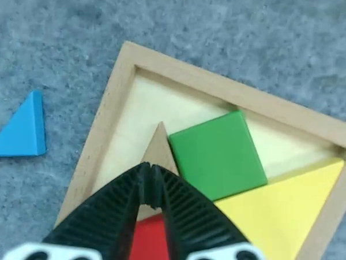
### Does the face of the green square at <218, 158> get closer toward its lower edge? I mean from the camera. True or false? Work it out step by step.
Normal (right, down, forward): [-0.15, 0.07, -0.99]
Result: False

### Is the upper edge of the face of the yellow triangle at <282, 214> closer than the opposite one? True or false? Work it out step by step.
Normal (right, down, forward): [-0.11, 0.10, -0.99]
Result: True

